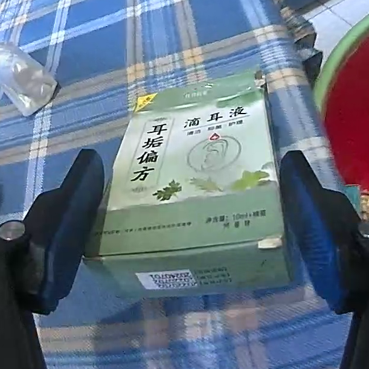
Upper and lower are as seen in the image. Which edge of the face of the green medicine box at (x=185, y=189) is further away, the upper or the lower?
upper

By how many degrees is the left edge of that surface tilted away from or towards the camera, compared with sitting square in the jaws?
away by 15 degrees

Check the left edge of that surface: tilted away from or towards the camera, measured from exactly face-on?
away

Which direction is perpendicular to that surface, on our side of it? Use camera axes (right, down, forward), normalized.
x=-0.26, y=-0.65, z=-0.72

